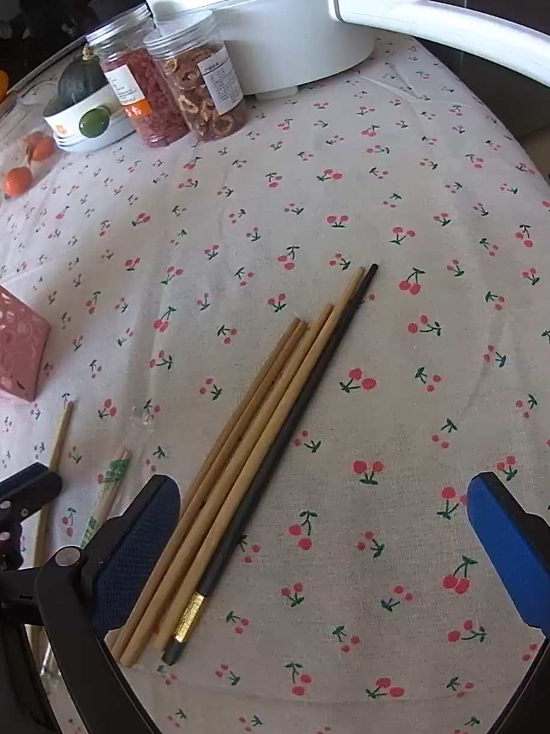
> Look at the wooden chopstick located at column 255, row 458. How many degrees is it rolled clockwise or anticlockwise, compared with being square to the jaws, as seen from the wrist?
clockwise by 31 deg
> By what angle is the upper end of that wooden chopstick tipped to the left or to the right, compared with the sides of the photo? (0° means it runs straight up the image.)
to the right by 28 deg
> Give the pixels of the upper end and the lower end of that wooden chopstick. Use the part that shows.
column 360, row 268 and column 157, row 646
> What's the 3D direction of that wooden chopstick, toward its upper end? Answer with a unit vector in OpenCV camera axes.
x=0.49, y=-0.85, z=0.22
